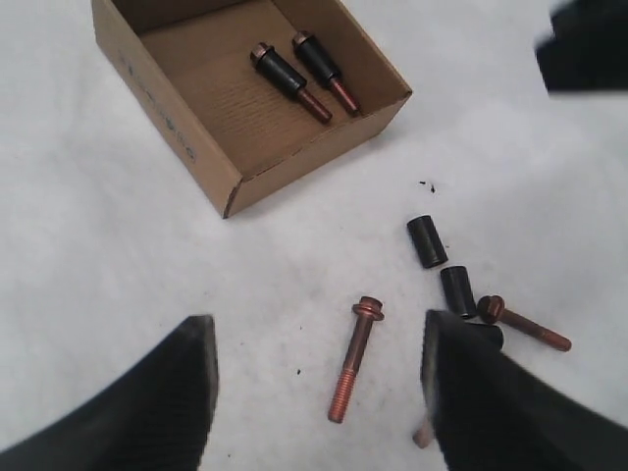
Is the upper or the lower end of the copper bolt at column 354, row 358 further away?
The upper end

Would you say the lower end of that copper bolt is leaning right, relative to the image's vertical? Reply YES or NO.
NO

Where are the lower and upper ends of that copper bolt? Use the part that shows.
column 335, row 422 and column 371, row 297

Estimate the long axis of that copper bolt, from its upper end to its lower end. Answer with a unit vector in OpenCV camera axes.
x=-0.32, y=0.85, z=-0.42

